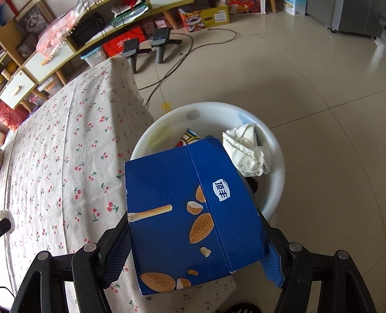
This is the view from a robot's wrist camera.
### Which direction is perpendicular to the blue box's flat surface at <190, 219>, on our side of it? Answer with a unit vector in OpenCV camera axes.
[-0.07, -0.59, -0.80]

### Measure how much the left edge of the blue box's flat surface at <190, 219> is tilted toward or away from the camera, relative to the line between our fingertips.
4° away

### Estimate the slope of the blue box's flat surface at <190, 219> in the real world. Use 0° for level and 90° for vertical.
14°

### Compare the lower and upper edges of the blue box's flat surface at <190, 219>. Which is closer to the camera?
lower

